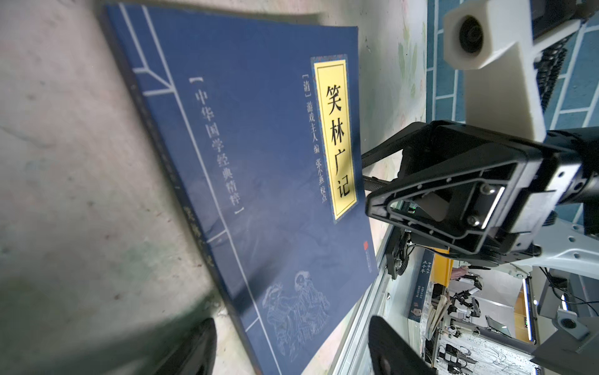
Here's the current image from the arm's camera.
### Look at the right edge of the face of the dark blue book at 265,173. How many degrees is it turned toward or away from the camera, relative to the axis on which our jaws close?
away by 43°

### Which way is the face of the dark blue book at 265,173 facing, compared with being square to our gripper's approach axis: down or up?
up

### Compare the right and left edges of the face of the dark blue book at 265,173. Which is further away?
right

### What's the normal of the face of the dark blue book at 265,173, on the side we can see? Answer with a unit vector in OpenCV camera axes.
(0.72, 0.08, -0.69)

